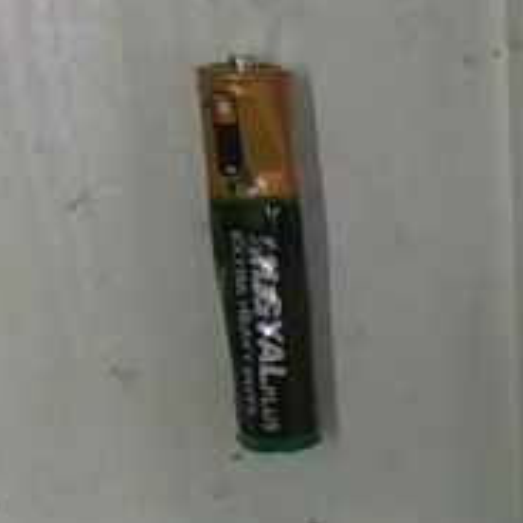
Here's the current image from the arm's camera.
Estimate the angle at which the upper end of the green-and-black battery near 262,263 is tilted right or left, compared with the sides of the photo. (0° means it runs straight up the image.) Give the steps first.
Ends: upper 236,57; lower 286,451
Result: 7° left
